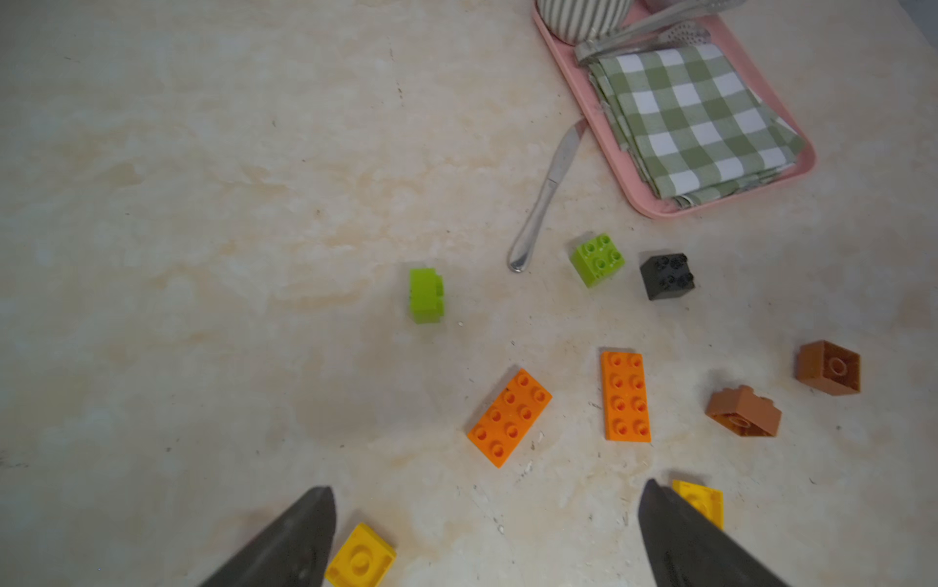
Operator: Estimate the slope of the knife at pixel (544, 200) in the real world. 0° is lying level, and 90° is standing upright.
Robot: 0 degrees.
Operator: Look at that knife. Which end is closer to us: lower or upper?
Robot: Lower.
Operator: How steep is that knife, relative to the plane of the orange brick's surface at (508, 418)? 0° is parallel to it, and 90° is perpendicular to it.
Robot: 0 degrees.
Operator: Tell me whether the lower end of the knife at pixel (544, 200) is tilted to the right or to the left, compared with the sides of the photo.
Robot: Left.
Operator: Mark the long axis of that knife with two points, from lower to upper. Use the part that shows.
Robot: (512, 270) and (581, 117)
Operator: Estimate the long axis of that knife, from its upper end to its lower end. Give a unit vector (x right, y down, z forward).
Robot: x=-0.43, y=0.83, z=-0.35
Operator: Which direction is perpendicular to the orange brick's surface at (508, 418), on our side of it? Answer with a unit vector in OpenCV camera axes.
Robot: x=0.03, y=-0.37, z=-0.93
